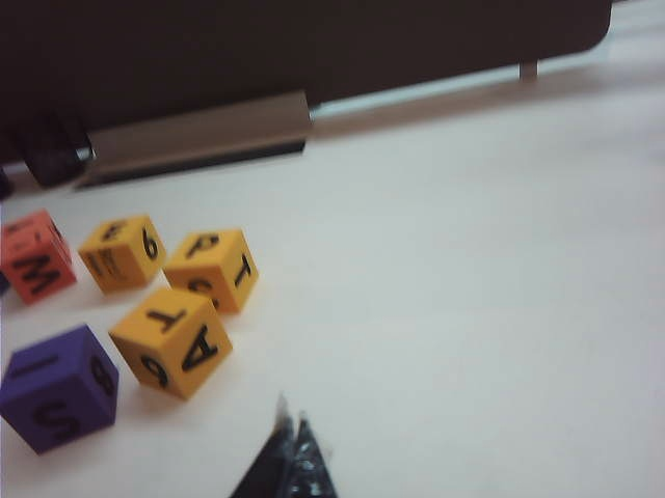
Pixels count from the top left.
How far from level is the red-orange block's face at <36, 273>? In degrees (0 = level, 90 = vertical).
89°
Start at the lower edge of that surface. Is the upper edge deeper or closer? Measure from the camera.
closer
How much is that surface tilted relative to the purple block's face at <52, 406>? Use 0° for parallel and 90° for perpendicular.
12°
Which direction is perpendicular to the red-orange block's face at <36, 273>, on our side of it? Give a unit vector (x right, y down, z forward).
x=0.50, y=0.37, z=-0.79
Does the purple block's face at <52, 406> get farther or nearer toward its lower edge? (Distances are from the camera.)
farther
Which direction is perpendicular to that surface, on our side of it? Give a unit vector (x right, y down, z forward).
x=0.31, y=0.45, z=-0.84
